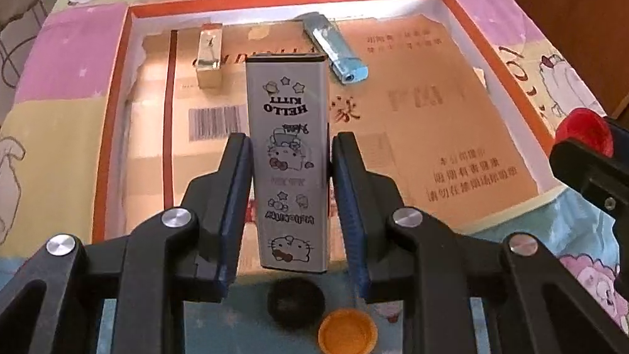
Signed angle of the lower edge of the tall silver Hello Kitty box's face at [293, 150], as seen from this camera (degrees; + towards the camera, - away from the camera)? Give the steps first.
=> Normal (right, down, forward): (-0.13, 0.39, -0.91)
Result: -20
